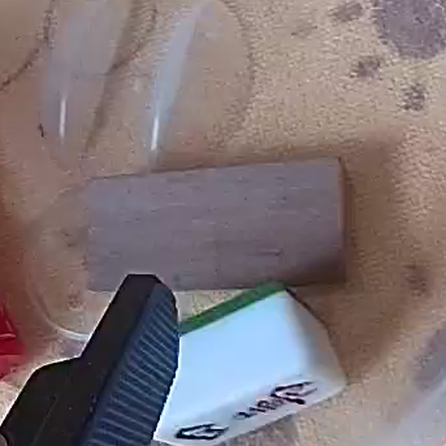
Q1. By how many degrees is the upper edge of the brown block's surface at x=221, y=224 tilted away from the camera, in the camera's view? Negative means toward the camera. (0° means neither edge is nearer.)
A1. 8

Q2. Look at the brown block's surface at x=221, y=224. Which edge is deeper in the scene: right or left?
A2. Left

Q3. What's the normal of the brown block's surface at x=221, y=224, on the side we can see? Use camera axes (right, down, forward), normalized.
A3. x=-0.29, y=-0.14, z=-0.95

